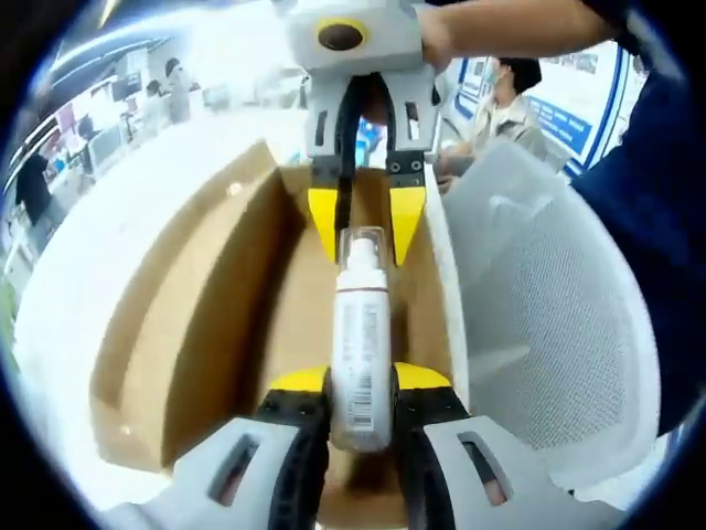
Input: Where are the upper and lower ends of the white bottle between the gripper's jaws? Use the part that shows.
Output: (362, 227) and (358, 452)
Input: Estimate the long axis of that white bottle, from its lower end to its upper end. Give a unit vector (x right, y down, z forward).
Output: x=0.04, y=-0.87, z=0.49
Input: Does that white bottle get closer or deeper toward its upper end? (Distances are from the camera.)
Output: deeper
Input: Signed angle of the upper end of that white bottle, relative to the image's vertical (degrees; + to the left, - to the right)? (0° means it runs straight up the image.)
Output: -1
